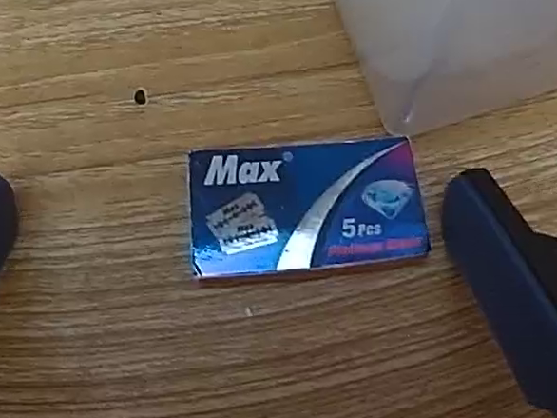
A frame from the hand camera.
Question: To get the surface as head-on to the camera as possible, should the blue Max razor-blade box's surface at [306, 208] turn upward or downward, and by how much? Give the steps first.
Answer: Normal (right, down, forward): (0.10, -0.28, -0.96)
Result: turn it down by 16 deg

